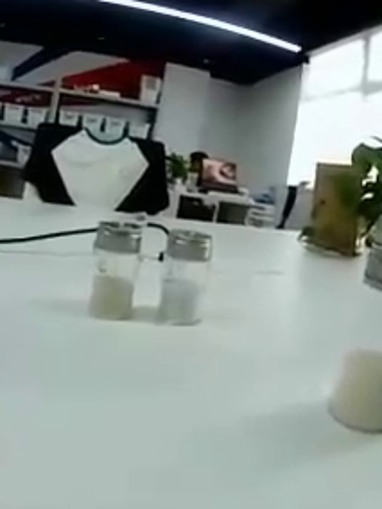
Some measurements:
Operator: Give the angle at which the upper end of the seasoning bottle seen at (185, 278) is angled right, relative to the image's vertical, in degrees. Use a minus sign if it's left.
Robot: 6
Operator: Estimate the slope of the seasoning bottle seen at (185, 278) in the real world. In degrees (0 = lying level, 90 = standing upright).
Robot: 86°
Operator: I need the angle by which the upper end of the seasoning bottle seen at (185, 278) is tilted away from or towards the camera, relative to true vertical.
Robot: away from the camera by 2°
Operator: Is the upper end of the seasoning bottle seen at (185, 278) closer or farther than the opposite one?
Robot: closer
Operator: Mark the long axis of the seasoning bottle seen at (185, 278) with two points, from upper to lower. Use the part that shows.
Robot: (189, 231) and (180, 325)
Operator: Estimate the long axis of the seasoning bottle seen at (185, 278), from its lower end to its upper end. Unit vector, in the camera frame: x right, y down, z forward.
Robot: [0.10, -0.98, -0.16]
